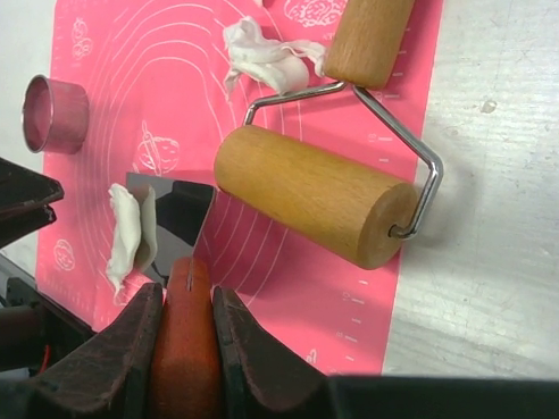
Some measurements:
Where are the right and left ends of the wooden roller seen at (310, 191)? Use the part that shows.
(404, 238) and (221, 146)
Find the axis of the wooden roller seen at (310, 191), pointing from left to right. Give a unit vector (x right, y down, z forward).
[0.71, 0.41, -0.58]
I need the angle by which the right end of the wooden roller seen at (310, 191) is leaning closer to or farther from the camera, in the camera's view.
closer to the camera by 35 degrees
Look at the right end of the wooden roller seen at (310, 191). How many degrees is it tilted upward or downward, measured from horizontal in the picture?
downward by 27 degrees
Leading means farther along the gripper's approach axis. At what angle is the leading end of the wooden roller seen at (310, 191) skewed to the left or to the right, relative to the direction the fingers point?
to the left by 38 degrees
